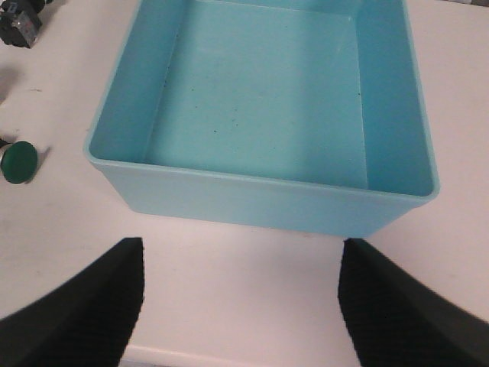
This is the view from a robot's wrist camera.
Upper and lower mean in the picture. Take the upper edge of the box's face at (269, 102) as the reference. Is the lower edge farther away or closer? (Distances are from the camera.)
closer
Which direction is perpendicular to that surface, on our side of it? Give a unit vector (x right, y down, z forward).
(0.05, -0.47, -0.88)
